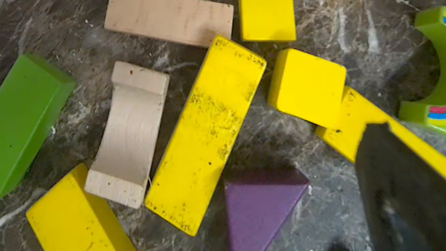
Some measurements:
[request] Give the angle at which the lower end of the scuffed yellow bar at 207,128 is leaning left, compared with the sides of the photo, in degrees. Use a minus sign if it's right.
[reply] 21
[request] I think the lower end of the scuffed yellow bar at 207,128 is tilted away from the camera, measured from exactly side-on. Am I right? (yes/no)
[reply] yes
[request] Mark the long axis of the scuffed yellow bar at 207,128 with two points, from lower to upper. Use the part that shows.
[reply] 169,224 and 239,44
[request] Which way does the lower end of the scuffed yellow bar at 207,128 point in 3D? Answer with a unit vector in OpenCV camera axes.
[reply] (-0.42, 0.88, 0.23)
